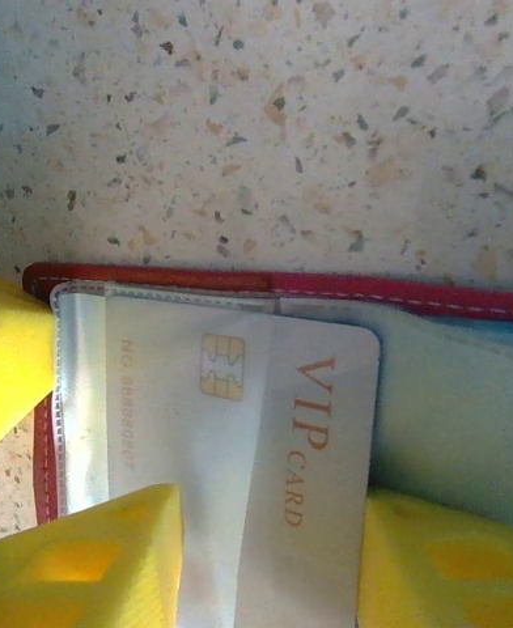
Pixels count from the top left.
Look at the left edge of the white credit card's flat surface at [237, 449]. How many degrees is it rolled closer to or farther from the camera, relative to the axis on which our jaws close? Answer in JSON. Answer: {"direction": "farther", "degrees": 25}
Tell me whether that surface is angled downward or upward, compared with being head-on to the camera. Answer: Down.
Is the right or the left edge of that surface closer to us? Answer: Right.
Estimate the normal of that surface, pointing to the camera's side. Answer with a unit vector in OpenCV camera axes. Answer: x=-0.44, y=0.11, z=-0.89
